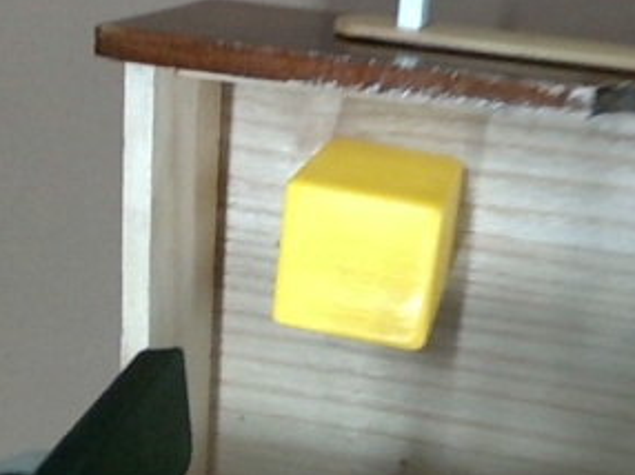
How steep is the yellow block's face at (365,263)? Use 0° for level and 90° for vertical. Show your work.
Normal (right, down, forward): x=-0.28, y=0.39, z=-0.88
Up: x=-0.29, y=0.42, z=-0.86
Result: 2 degrees
